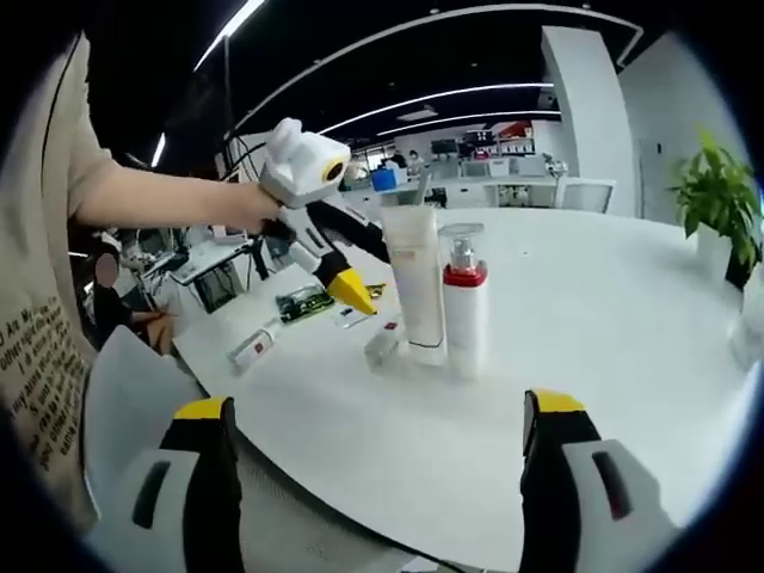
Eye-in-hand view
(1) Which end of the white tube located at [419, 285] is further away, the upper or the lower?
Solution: the lower end
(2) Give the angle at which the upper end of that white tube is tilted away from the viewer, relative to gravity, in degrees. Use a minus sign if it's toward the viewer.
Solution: 2
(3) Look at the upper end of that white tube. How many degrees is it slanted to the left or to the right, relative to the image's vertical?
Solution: 7 degrees to the left
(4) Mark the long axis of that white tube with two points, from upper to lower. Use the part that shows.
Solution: [408, 204] and [427, 366]
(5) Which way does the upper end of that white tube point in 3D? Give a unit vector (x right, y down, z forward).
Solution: [-0.17, -0.90, -0.39]
